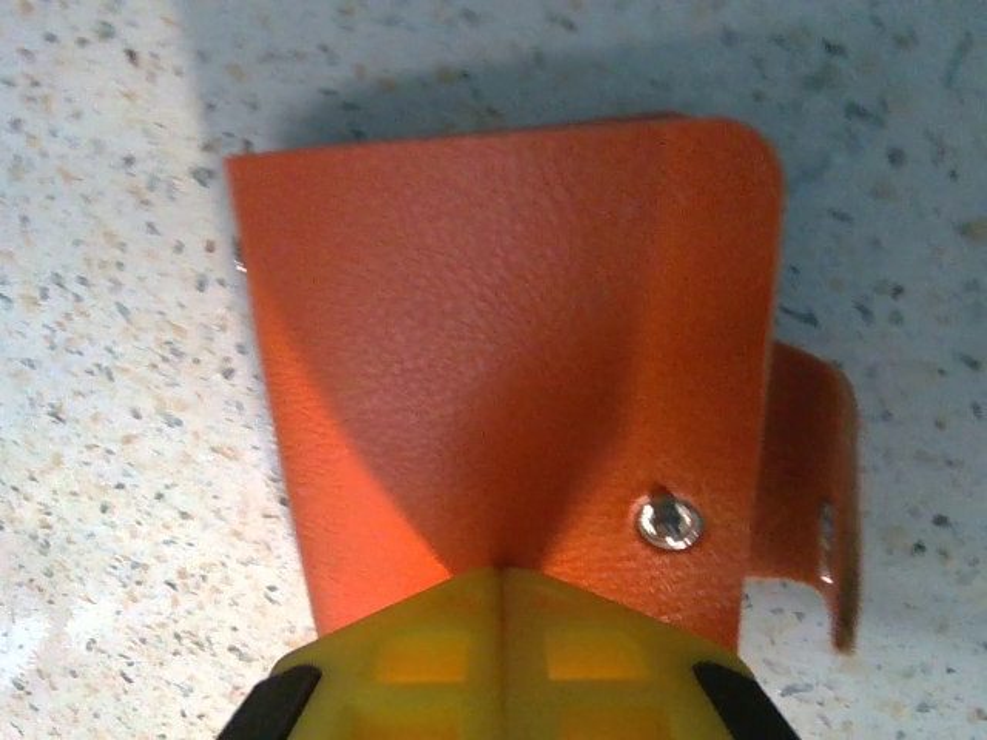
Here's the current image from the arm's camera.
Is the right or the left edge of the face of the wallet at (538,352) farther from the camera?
the left edge
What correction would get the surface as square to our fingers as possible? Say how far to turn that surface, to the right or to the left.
turn it to the right by 15 degrees
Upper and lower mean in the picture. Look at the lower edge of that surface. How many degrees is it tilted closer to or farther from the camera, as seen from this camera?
farther from the camera by 20 degrees
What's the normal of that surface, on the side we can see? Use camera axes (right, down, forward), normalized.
x=-0.27, y=0.35, z=-0.89
